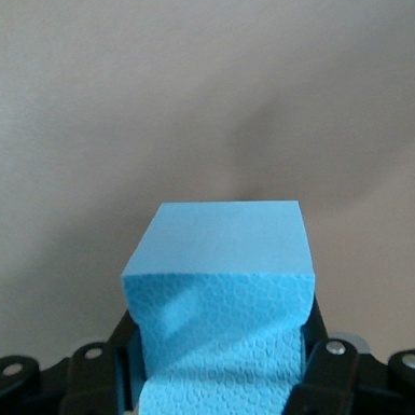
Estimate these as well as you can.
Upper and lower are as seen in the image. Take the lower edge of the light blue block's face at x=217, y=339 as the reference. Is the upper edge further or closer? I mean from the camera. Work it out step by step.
Normal (right, down, forward): [-0.15, 0.29, -0.94]
Result: Closer
